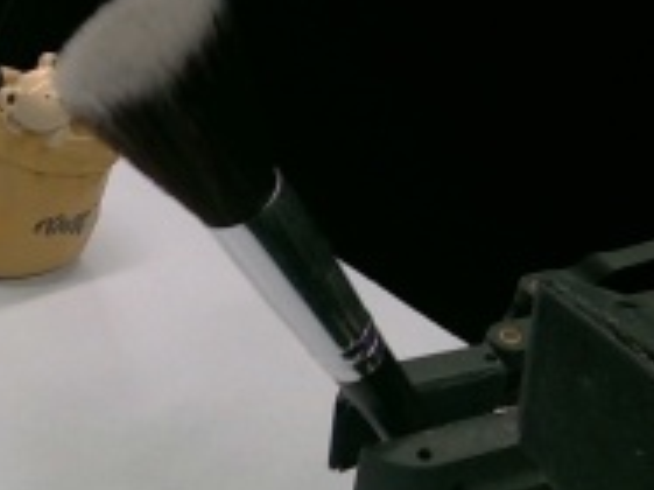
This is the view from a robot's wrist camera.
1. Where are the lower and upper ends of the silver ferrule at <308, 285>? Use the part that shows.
<370, 371> and <247, 201>
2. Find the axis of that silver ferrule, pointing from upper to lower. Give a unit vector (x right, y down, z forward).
[0.36, 0.57, 0.74]
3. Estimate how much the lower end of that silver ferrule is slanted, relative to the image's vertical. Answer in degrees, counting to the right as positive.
36
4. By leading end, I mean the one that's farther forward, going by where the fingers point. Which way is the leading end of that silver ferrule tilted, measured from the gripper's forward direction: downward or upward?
downward
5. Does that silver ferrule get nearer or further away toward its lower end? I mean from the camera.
further away
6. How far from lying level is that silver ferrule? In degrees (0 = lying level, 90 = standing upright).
36 degrees
